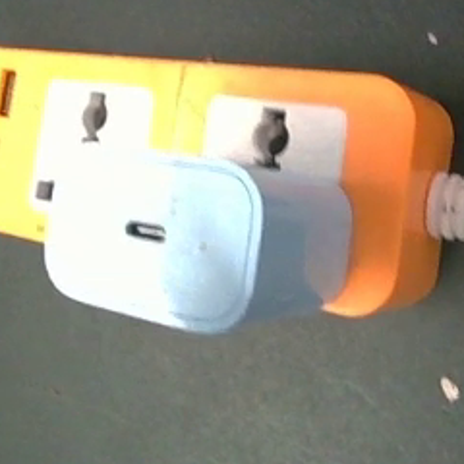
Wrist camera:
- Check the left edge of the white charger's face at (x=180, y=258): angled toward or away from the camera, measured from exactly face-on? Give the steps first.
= Normal (right, down, forward): x=-0.46, y=-0.03, z=-0.89
Result: Away.
